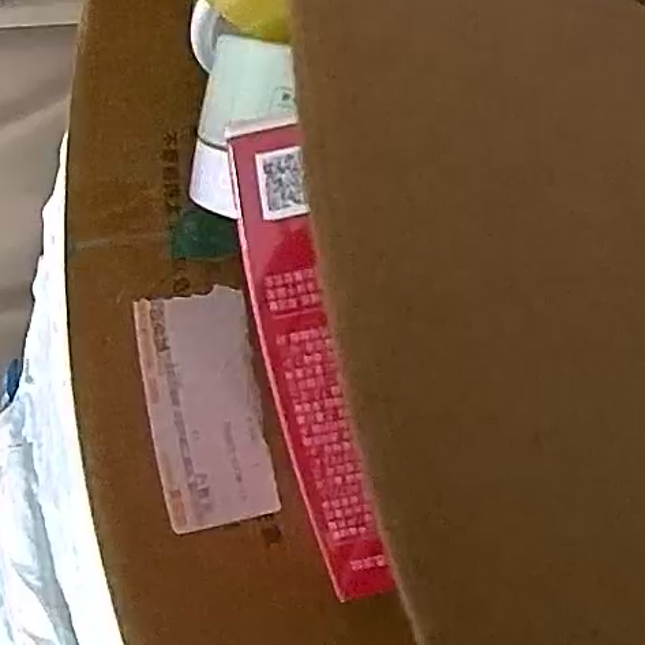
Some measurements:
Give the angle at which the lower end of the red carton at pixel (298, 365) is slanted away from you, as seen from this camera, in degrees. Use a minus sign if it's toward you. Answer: 19
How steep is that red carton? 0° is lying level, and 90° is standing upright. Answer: 17°
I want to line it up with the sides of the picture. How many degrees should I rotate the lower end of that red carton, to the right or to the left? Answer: turn it to the left by 12°
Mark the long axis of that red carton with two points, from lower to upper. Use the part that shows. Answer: (365, 598) and (261, 125)
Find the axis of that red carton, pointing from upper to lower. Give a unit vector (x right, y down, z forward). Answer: [0.19, 0.94, 0.27]
